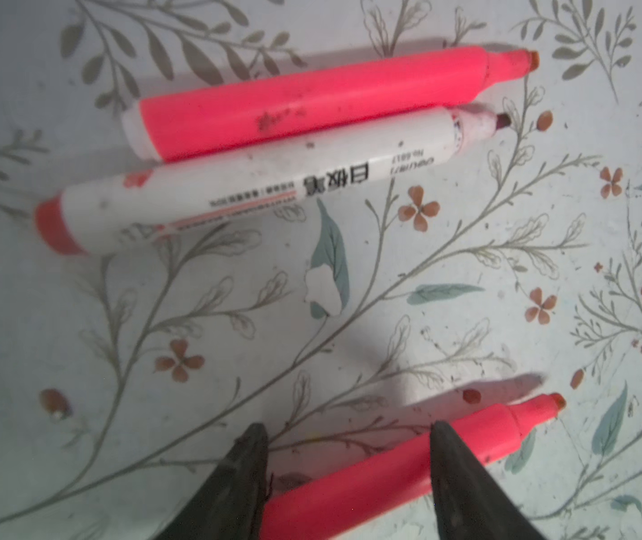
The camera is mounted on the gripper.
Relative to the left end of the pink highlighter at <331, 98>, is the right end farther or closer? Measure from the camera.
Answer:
farther
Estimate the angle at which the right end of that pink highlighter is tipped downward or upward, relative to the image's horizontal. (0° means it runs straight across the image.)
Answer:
11 degrees upward
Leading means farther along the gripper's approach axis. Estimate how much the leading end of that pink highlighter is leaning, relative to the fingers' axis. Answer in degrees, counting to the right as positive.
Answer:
73
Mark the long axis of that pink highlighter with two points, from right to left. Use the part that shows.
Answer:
<538, 57> and <127, 139>
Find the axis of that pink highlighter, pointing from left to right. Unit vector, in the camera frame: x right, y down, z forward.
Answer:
[0.96, -0.28, 0.09]
